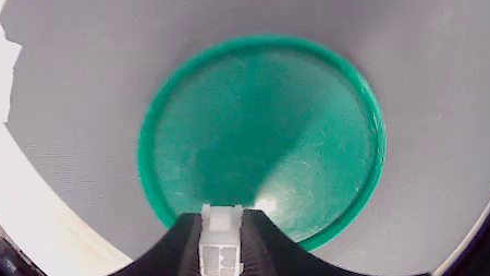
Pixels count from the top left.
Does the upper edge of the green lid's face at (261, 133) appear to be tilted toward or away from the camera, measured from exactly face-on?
toward the camera

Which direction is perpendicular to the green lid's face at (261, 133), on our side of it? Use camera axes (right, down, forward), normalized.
x=-0.01, y=0.23, z=-0.97

